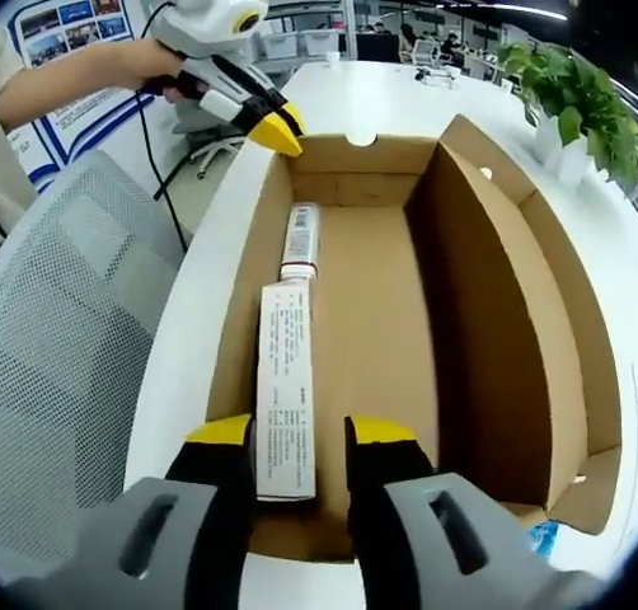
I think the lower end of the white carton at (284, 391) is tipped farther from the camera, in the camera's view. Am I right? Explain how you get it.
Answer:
Ends: lower (284, 500); upper (286, 281)
Axis, upper to lower (right, down, forward): x=0.05, y=0.85, z=-0.52
Result: no
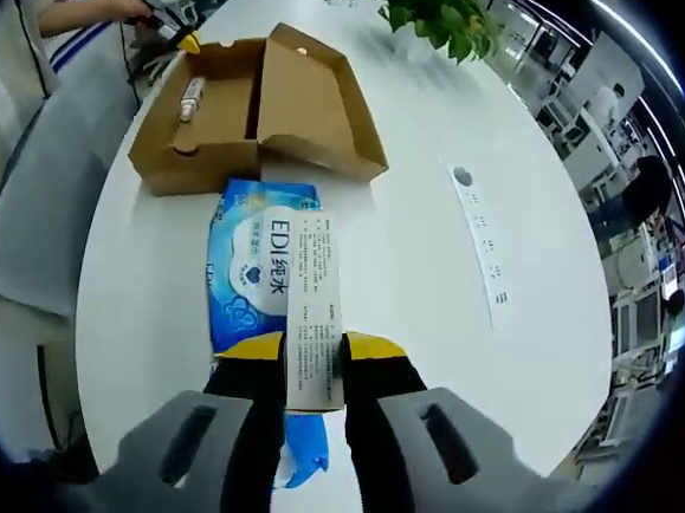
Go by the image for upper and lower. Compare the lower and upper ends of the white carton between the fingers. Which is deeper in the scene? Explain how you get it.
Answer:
Ends: upper (314, 212); lower (312, 410)
Axis, lower to upper (right, down, forward): x=-0.06, y=-0.83, z=0.55
Result: the upper end
